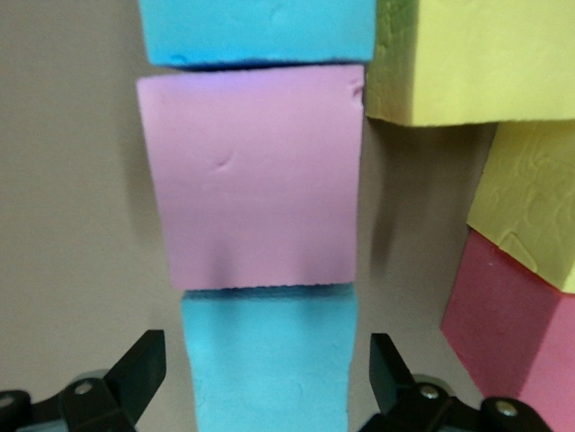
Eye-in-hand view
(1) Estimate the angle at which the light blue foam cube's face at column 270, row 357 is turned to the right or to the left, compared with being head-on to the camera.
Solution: left by 5°
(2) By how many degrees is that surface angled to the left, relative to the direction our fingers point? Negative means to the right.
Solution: 1
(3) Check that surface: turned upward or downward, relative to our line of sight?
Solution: down
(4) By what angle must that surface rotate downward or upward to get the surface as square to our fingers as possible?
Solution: turn it up by 14°
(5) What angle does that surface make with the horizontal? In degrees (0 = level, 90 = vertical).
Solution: 2°
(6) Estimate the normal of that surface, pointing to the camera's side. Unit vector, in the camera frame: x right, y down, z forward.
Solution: x=-0.03, y=0.32, z=-0.95
